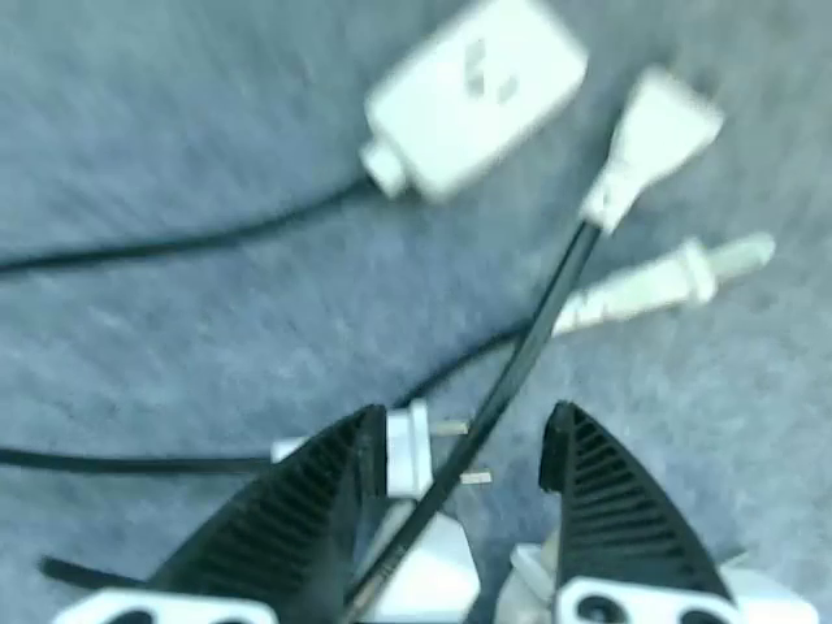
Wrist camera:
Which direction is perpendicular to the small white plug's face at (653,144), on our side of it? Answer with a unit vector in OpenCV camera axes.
[-0.05, 0.00, -1.00]
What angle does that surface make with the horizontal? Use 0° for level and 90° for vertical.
1 degree
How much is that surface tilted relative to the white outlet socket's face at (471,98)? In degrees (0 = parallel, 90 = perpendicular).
7 degrees
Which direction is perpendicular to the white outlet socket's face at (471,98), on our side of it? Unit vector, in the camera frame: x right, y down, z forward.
[0.01, 0.10, -0.99]
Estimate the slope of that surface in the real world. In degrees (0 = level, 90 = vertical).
7 degrees
